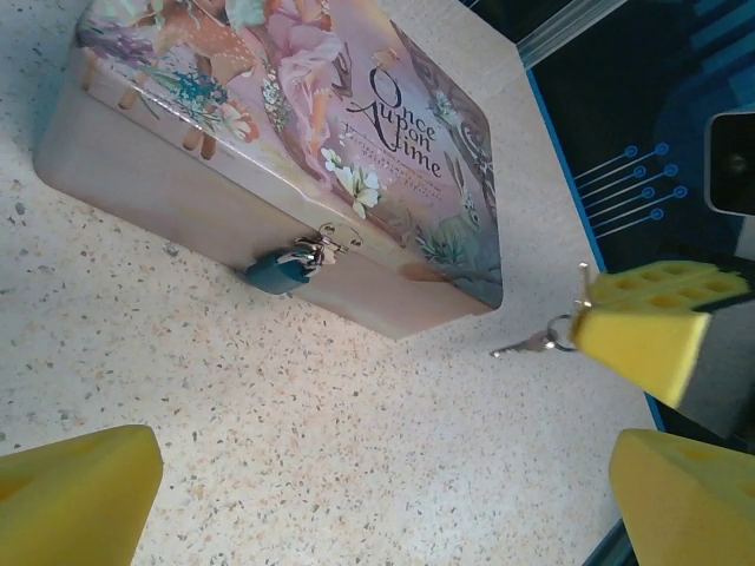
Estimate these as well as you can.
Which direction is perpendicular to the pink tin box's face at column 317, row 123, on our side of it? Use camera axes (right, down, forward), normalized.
x=0.69, y=-0.33, z=-0.65
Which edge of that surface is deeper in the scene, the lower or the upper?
Upper.
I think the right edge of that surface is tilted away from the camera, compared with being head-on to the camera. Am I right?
Yes.
